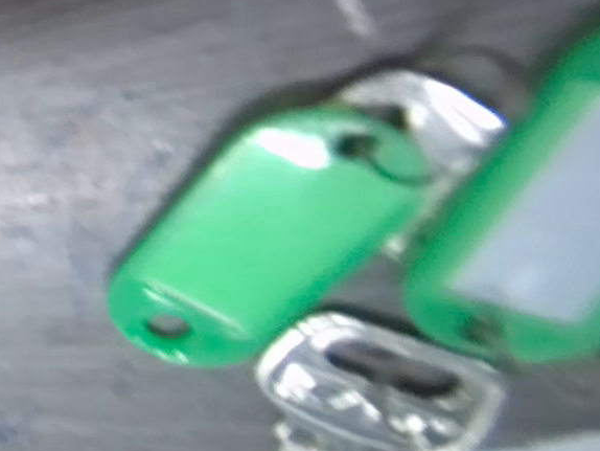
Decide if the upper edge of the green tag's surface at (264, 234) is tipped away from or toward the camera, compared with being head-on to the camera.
toward

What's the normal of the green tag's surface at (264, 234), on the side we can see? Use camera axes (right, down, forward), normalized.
(0.13, 0.51, -0.85)

